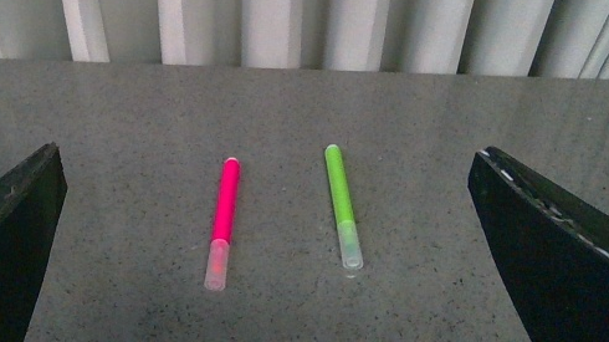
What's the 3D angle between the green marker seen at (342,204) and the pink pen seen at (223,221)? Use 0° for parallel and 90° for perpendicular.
4°
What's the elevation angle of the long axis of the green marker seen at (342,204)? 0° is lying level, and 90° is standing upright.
2°
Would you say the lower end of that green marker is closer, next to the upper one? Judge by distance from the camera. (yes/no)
yes
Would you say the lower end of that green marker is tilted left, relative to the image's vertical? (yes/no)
no
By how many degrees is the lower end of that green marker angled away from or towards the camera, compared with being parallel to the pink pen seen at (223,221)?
1° towards the camera
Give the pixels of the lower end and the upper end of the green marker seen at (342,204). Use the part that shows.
(354,269) and (331,144)
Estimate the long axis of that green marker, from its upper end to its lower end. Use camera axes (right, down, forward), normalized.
(0.07, 0.70, -0.71)
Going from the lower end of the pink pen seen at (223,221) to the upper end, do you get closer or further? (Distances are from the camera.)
further
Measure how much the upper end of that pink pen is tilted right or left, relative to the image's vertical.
9° right
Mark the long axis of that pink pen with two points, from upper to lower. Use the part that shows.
(233,157) and (213,290)
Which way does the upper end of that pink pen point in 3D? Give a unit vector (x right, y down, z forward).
(0.01, -0.72, 0.69)
